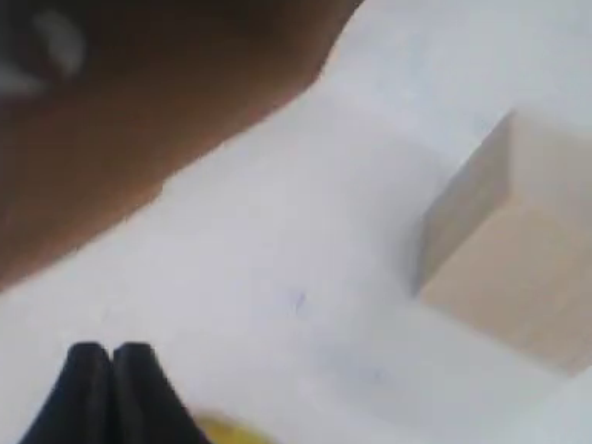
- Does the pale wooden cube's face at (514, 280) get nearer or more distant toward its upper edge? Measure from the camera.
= Nearer.
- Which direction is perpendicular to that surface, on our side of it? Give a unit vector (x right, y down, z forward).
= (-0.26, 0.60, -0.76)
